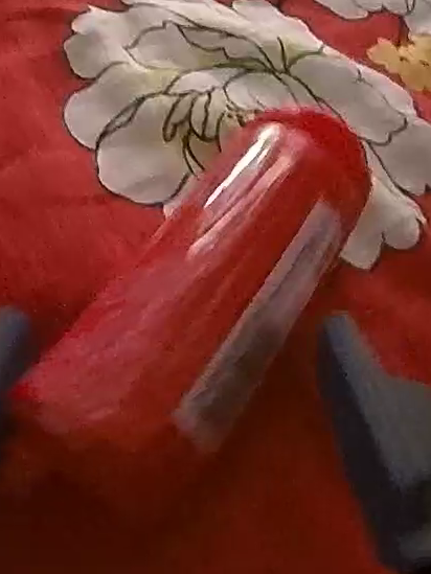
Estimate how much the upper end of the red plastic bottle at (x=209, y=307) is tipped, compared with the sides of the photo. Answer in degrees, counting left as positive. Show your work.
Ends: upper (x=333, y=115); lower (x=79, y=492)
Result: -34
